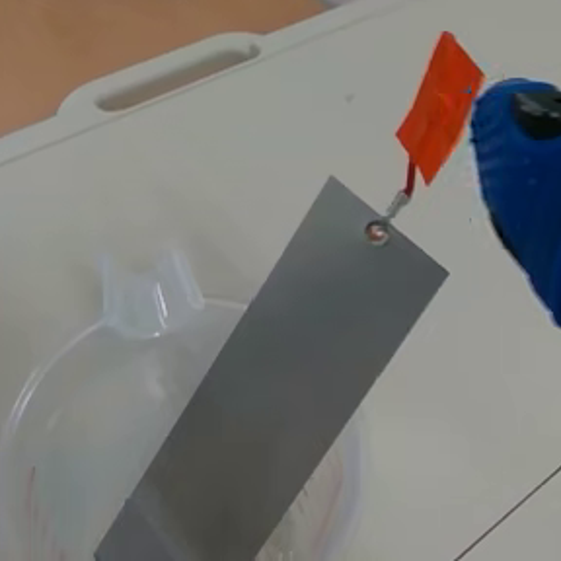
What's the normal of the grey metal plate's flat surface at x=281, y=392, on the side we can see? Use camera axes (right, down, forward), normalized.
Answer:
[-0.53, 0.11, -0.84]
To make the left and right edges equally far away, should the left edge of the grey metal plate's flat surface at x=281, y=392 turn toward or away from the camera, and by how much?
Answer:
Turn it toward the camera by 33 degrees
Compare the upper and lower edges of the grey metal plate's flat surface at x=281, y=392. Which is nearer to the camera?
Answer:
Upper
